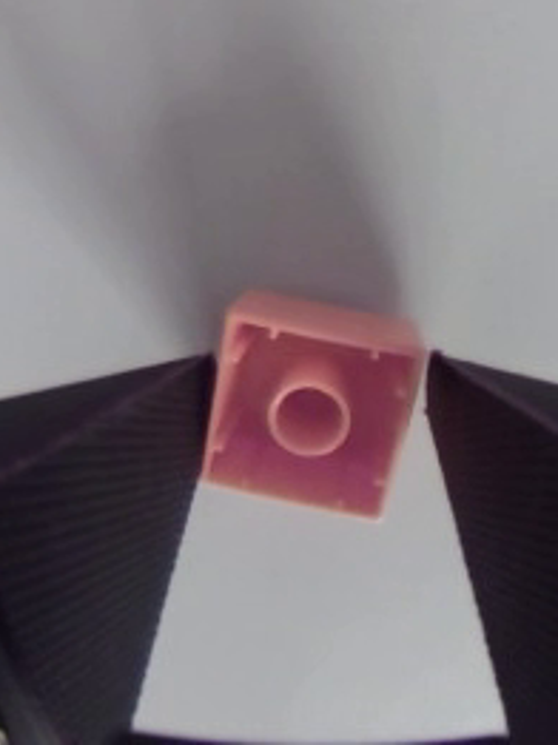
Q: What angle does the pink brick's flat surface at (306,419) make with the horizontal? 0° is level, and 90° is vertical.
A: 1 degree
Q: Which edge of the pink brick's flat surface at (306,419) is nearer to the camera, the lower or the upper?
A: the upper edge
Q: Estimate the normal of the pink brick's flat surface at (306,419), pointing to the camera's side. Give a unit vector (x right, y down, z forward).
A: (-0.13, 0.30, -0.94)
